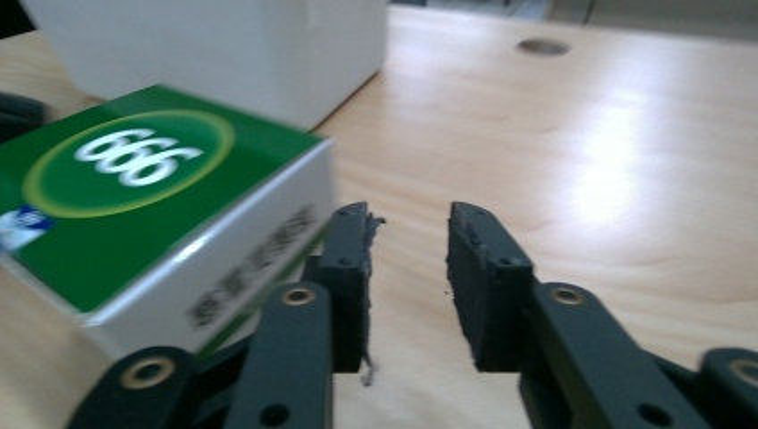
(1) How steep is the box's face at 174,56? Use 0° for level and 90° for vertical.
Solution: 87°
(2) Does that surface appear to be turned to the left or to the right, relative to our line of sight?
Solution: left
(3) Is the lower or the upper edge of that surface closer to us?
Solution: the upper edge
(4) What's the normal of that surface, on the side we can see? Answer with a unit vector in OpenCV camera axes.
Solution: x=-0.40, y=0.65, z=-0.64
